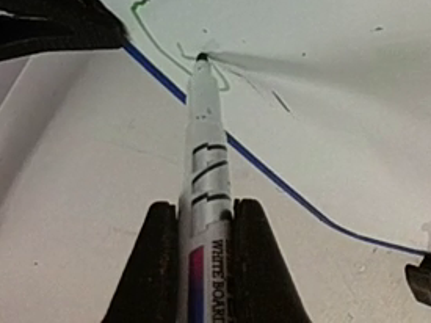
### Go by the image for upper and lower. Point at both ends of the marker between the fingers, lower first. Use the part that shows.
(207,322) and (204,54)

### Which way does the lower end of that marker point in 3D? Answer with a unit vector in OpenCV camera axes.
x=0.02, y=0.65, z=-0.76

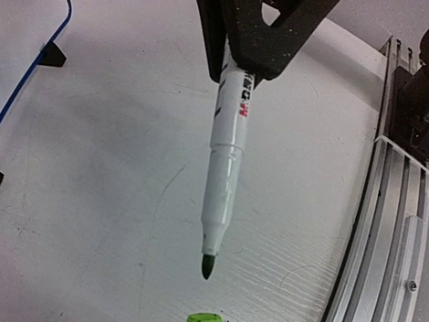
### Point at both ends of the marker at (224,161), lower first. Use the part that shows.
(206,278) and (242,43)

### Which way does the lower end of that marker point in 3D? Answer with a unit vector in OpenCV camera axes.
x=-0.15, y=0.96, z=-0.22

